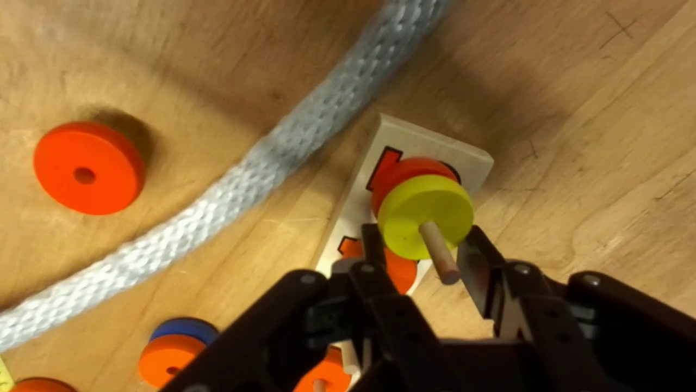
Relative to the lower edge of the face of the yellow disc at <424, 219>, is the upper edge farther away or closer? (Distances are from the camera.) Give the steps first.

Normal (right, down, forward): [0.08, 0.49, -0.87]
Result: closer

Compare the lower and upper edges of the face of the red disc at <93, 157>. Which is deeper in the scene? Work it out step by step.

Normal (right, down, forward): [0.09, 0.48, -0.87]
Result: the lower edge

